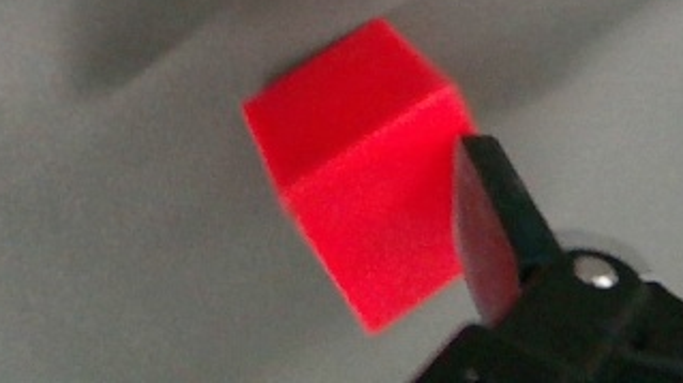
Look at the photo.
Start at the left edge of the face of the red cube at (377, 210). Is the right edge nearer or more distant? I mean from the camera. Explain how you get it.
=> Normal (right, down, forward): (0.28, 0.53, -0.80)
Result: more distant
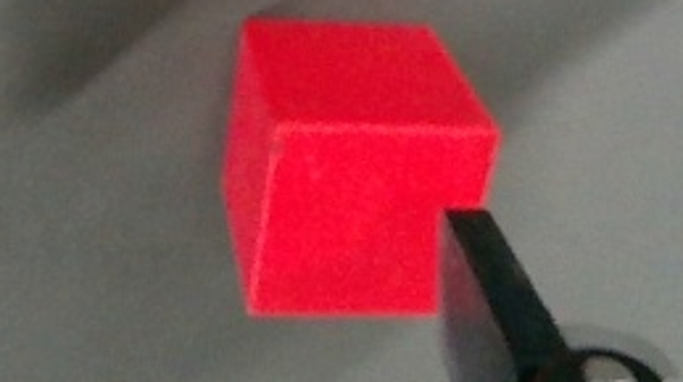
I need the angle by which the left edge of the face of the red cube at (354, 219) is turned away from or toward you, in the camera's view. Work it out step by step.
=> Normal (right, down, forward): (0.19, 0.54, -0.82)
Result: toward by 14°
